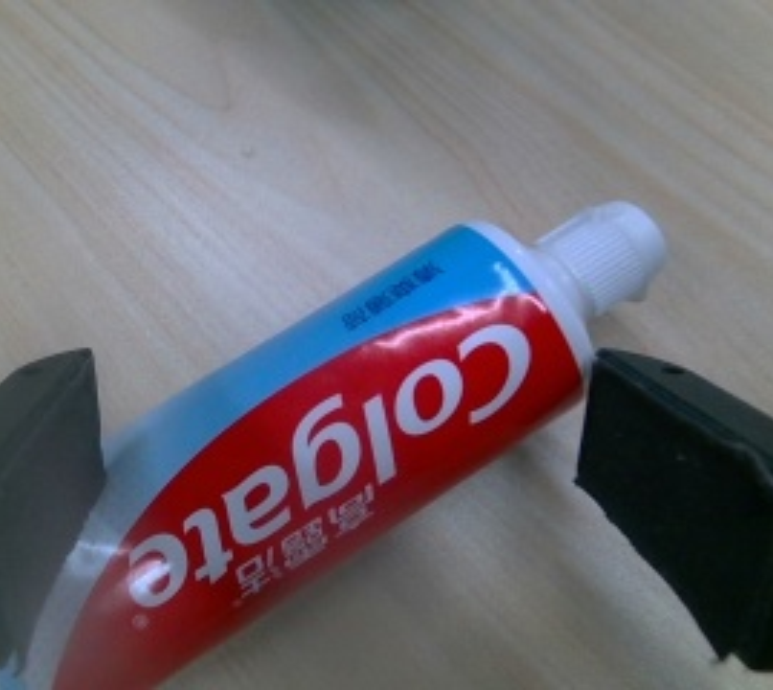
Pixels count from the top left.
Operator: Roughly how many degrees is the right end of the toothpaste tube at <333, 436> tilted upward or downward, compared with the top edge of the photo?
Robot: 37 degrees up
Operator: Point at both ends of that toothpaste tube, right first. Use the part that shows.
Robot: <639, 208> and <18, 670>
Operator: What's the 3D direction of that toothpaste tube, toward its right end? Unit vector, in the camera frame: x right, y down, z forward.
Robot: x=0.79, y=-0.59, z=0.18
